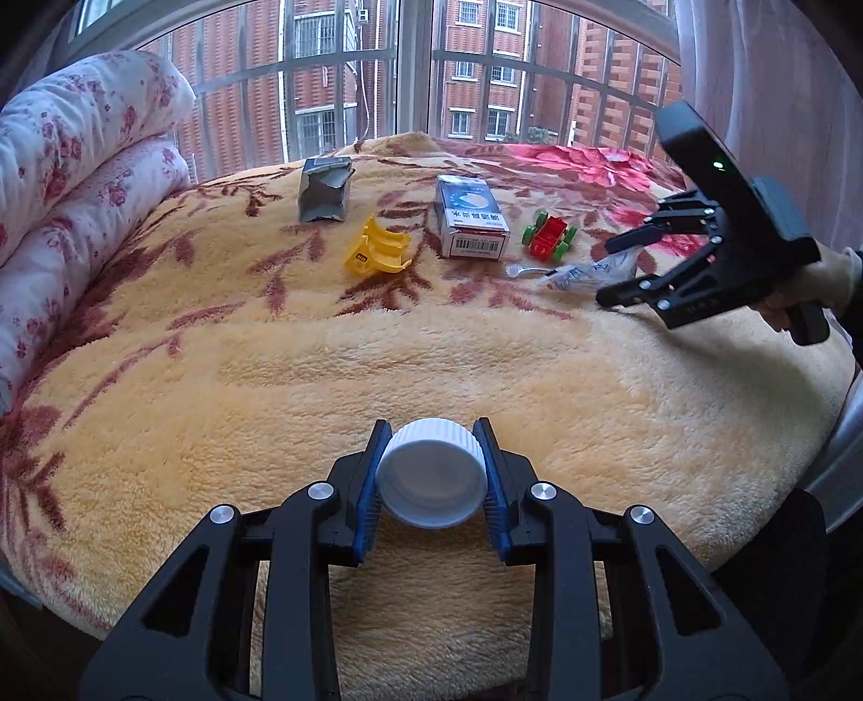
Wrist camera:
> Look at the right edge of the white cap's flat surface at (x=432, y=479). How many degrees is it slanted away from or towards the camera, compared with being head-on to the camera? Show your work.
Normal (right, down, forward): [-0.05, 0.07, -1.00]
Result: Towards by 3°
